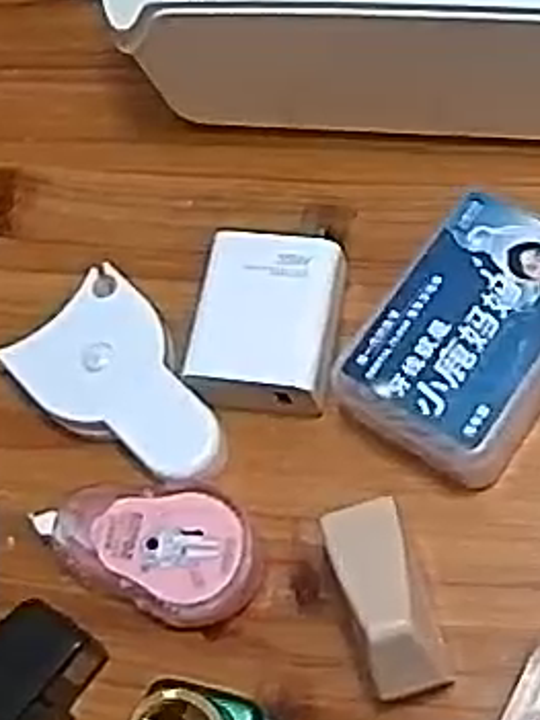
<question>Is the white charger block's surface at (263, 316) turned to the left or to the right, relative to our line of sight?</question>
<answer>left</answer>
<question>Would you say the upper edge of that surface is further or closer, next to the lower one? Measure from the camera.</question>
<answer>further</answer>
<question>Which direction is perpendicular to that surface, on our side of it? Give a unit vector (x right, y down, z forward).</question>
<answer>(-0.20, -0.36, -0.91)</answer>
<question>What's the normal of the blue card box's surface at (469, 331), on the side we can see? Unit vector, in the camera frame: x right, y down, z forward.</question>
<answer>(-0.23, -0.38, -0.90)</answer>
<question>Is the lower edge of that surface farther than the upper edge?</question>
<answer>no</answer>
